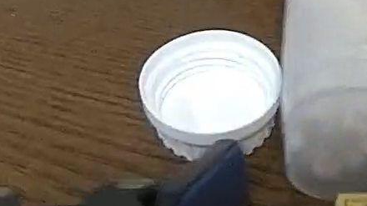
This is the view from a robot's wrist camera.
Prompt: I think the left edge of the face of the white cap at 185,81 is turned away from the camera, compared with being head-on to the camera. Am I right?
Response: yes

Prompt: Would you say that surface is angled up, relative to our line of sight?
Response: yes

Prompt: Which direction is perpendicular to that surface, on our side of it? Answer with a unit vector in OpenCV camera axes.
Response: x=-0.14, y=-0.61, z=-0.78

